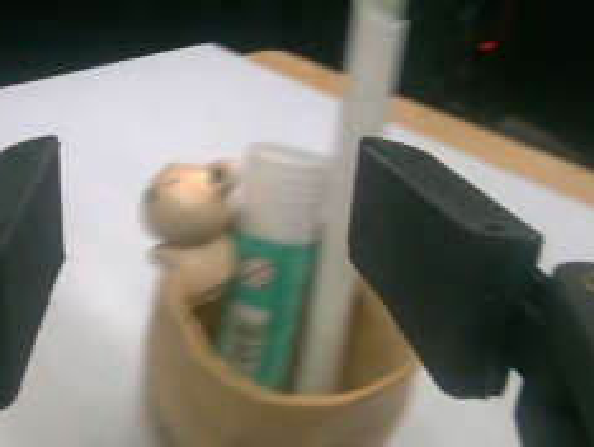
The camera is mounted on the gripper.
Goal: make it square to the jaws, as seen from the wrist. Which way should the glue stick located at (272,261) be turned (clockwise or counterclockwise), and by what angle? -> turn it 6 degrees CCW
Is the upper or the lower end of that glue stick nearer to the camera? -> upper
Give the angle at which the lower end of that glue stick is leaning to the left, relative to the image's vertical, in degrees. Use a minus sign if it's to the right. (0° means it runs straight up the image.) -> 9
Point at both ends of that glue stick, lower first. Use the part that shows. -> (254,384) and (290,146)
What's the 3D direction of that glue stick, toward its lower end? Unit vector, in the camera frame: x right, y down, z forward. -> x=-0.16, y=0.95, z=0.28
